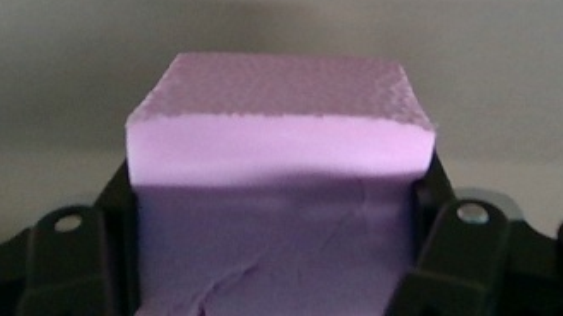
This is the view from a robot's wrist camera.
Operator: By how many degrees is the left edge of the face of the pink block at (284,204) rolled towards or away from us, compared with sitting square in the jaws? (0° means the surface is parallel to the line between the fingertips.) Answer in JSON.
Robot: {"direction": "towards", "degrees": 2}
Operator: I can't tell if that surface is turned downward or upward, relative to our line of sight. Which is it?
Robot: Down
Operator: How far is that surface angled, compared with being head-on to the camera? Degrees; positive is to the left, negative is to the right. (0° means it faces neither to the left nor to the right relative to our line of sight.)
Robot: 1
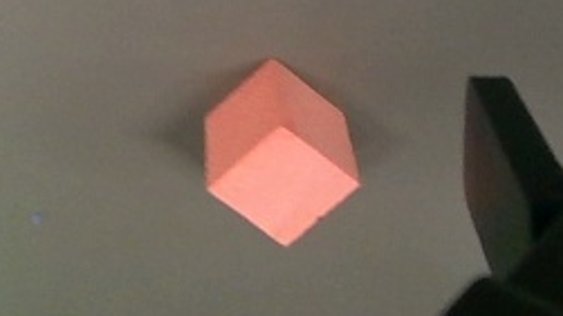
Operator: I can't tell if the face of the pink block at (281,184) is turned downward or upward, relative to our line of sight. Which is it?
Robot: Down
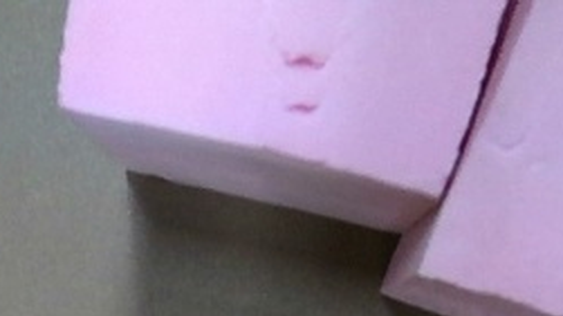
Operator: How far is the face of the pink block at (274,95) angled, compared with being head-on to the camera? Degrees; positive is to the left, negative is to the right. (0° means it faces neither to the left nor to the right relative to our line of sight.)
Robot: 0
